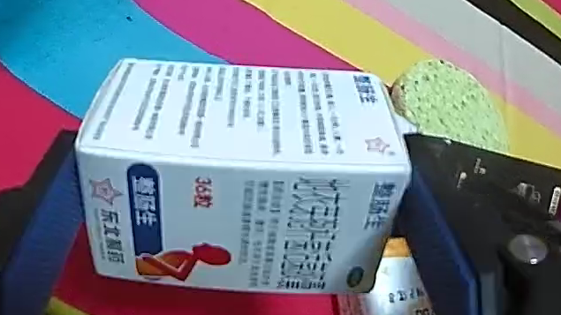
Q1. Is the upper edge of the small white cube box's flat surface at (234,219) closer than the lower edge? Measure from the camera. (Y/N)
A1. Y

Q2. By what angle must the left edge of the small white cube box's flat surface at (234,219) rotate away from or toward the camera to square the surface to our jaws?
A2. Turn it 3° toward the camera.

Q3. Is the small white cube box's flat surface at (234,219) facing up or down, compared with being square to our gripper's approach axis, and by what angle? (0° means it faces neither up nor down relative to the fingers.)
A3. 5° down.

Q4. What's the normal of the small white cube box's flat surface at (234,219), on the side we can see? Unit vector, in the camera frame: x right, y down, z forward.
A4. (0.03, 0.61, -0.80)

